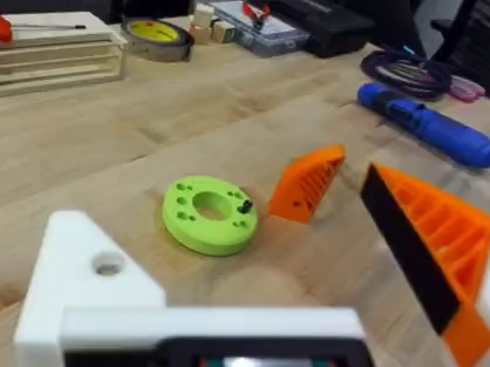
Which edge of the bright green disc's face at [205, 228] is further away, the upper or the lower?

the upper edge

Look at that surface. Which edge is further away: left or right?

the right edge

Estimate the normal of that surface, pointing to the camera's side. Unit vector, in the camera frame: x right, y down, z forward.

x=0.31, y=-0.73, z=-0.60

